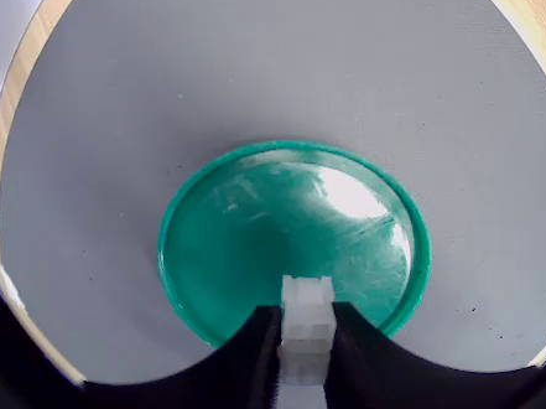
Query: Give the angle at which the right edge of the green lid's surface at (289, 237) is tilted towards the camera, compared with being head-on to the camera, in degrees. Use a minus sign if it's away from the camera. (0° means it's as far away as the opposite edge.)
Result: 3
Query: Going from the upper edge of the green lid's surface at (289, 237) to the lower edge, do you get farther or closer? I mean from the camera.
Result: farther
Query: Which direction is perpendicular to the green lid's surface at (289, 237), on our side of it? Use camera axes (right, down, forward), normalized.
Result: (-0.09, 0.22, -0.97)
